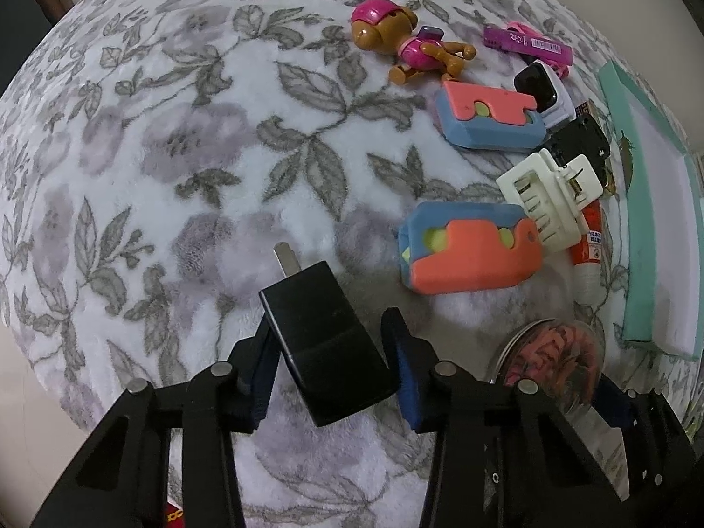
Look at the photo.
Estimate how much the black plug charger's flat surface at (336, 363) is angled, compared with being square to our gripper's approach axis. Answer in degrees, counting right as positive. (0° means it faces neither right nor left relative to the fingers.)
-2
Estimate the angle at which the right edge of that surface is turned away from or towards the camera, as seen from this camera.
0 degrees.
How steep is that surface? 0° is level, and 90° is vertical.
7 degrees.
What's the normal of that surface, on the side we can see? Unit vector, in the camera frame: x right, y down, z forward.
(0.06, -0.25, -0.97)
